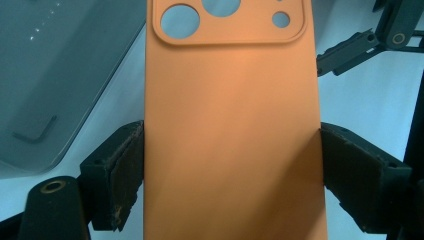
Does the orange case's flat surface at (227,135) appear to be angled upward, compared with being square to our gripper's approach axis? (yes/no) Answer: Yes.
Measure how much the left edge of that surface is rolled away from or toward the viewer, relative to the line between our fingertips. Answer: 0 degrees.
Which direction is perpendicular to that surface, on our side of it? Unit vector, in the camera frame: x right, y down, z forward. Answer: x=0.00, y=-0.06, z=-1.00
